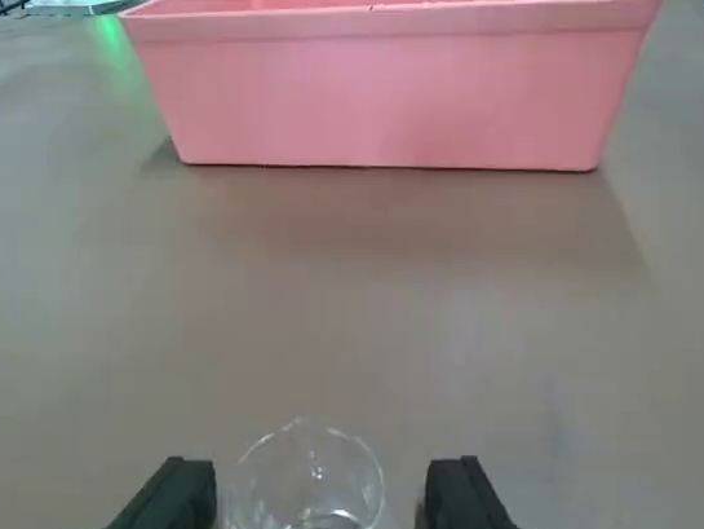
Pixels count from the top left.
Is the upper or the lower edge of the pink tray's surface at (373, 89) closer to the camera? the upper edge
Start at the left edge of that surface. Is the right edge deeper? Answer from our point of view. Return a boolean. false
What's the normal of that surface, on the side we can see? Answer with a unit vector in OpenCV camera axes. x=-0.17, y=0.66, z=-0.73
